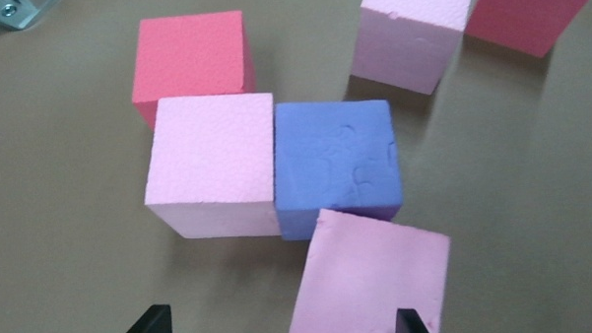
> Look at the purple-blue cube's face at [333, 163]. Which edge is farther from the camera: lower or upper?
Upper
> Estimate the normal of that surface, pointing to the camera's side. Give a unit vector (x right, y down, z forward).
(-0.05, -0.41, -0.91)
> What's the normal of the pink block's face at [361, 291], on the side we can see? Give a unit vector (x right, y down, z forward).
(-0.06, -0.42, -0.90)
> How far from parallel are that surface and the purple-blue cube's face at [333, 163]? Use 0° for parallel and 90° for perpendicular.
1°
